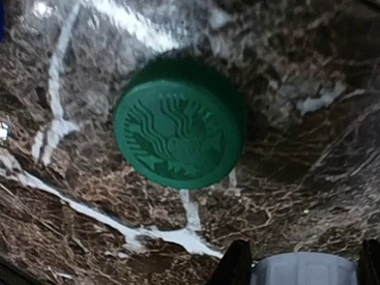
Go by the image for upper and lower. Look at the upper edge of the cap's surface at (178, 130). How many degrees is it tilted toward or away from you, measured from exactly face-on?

toward by 31 degrees

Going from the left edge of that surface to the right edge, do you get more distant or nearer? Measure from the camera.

nearer

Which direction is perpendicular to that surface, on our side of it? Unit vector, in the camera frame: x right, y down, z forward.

x=-0.22, y=0.52, z=-0.82

